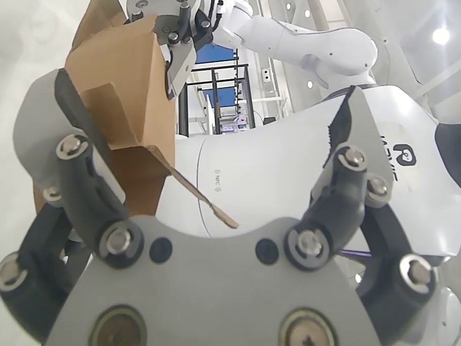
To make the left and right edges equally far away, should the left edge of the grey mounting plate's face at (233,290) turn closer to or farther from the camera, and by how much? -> Turn it closer to the camera by 3 degrees.
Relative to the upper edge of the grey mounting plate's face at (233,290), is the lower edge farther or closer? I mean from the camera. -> Closer.
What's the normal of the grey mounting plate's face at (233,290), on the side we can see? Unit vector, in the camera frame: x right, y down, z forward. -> (-0.07, -0.51, -0.86)
